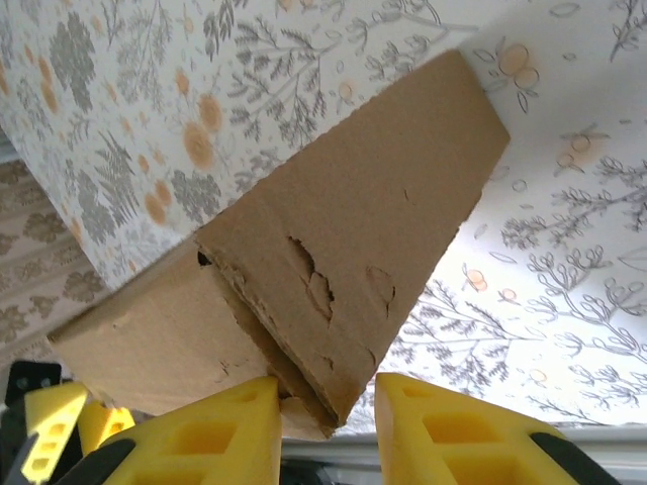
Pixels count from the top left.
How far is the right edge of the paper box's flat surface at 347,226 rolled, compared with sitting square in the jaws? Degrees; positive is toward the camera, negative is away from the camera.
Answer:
-37
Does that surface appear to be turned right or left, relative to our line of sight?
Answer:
right
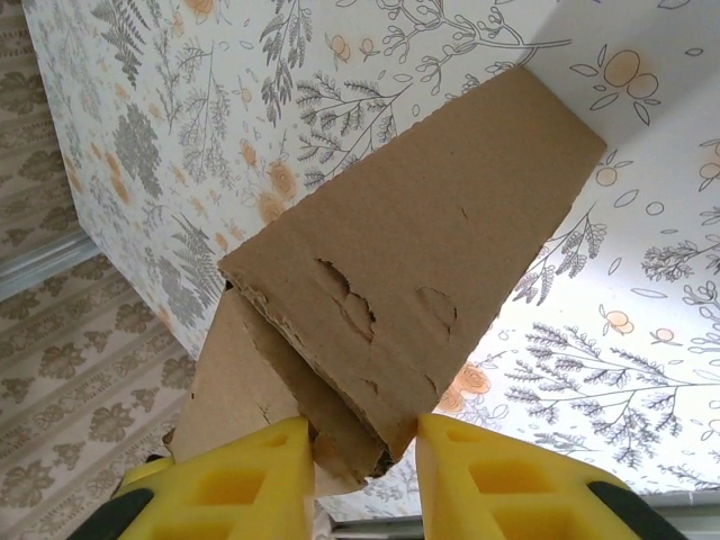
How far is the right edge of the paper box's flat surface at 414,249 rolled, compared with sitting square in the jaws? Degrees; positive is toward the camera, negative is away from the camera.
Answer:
-25
